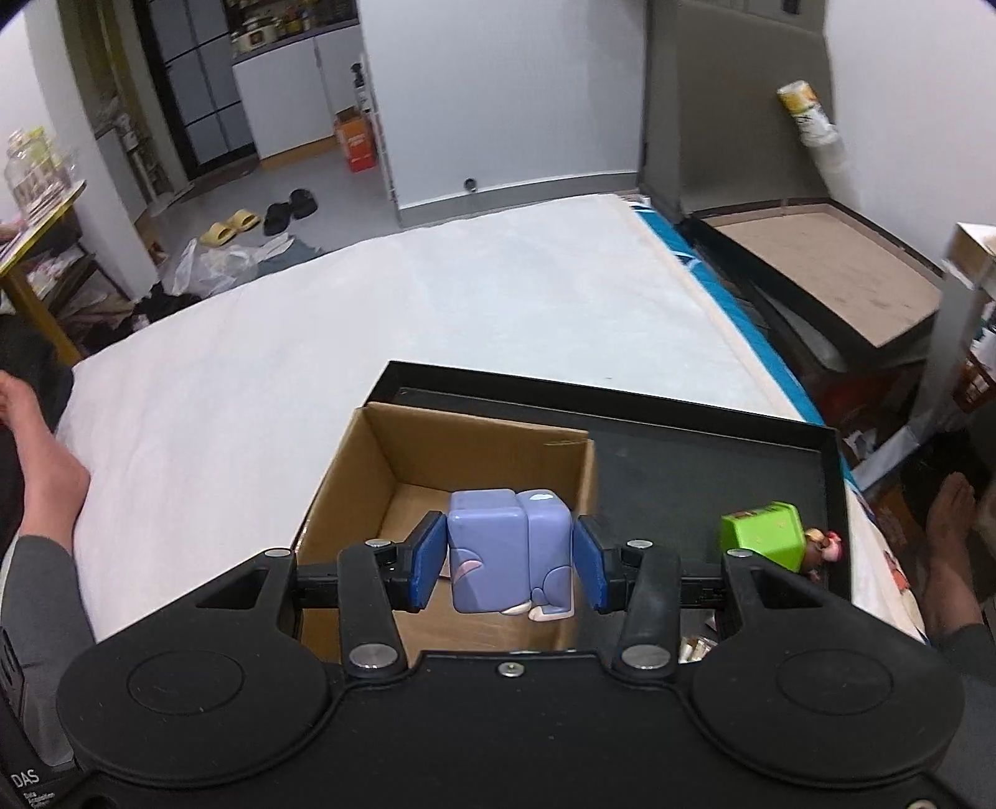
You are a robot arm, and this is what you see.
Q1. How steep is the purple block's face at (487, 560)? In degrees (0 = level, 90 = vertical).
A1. 43°

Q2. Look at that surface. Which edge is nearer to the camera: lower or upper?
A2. upper

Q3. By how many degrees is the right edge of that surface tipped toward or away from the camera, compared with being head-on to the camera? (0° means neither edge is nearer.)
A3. toward by 4°

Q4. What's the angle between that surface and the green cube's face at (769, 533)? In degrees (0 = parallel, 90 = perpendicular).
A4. 41°

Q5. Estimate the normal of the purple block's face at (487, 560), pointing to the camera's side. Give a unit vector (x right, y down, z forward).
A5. x=-0.05, y=0.07, z=-1.00

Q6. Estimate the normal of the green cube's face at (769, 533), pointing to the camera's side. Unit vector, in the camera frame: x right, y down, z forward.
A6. x=-0.19, y=-0.59, z=-0.79

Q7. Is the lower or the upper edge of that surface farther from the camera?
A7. upper

